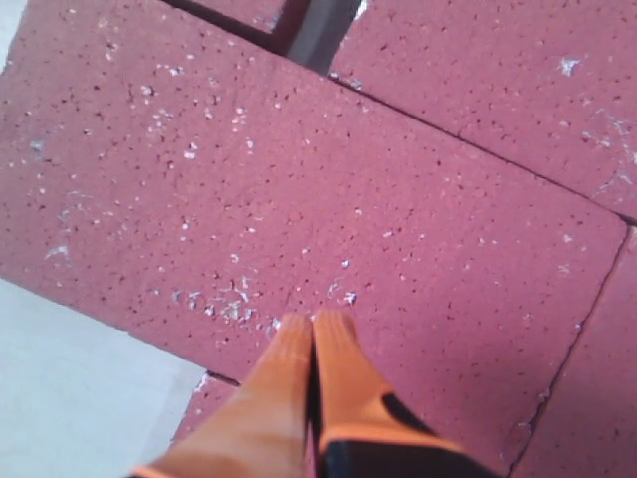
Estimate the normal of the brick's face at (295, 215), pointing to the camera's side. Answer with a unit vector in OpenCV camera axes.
[-0.01, 0.11, -0.99]
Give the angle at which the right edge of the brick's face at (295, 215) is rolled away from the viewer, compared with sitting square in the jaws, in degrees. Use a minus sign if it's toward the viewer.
-2
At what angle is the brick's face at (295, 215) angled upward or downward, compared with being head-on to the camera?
down by 4°
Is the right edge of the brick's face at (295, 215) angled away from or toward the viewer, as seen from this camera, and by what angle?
toward by 3°
